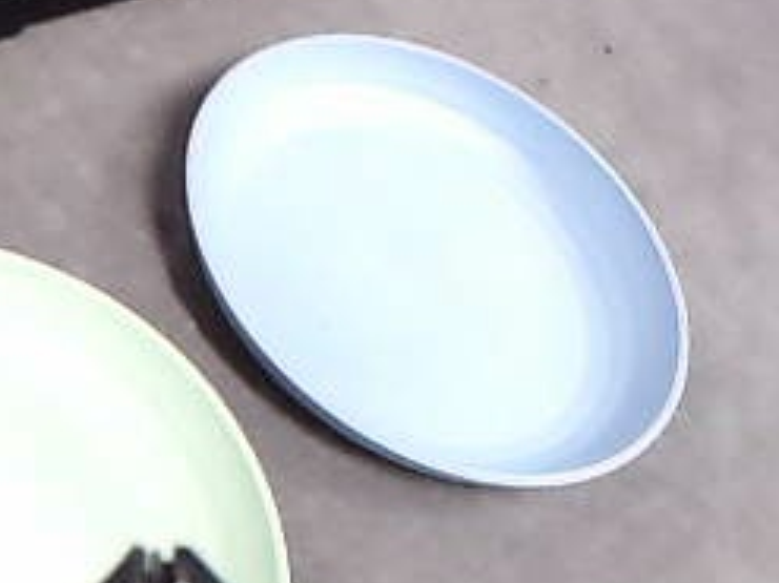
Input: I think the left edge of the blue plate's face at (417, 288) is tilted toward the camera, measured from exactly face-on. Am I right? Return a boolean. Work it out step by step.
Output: Normal (right, down, forward): [0.46, -0.56, -0.69]
Result: True
